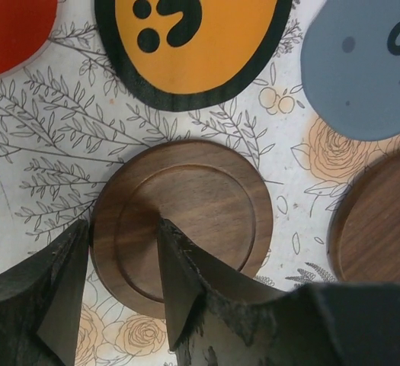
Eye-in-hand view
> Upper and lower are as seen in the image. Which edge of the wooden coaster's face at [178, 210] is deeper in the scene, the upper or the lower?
Lower.
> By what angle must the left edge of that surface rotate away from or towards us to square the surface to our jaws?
Turn it away from us by 10 degrees.
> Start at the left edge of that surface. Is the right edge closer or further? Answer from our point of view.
Further.
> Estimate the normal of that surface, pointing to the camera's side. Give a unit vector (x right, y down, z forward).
[0.38, 0.22, -0.90]
